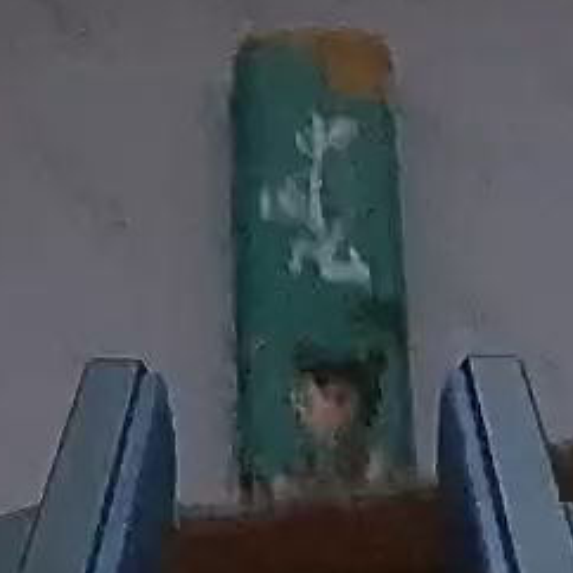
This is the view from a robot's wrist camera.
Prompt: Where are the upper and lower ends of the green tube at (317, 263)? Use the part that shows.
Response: (306, 28) and (328, 498)

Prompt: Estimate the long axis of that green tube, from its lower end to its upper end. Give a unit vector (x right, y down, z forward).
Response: [-0.03, -0.89, 0.46]

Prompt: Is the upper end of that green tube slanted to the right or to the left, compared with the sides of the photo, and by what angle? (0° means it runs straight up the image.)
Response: to the left by 3°

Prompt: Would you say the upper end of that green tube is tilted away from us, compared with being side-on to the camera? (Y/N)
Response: Y

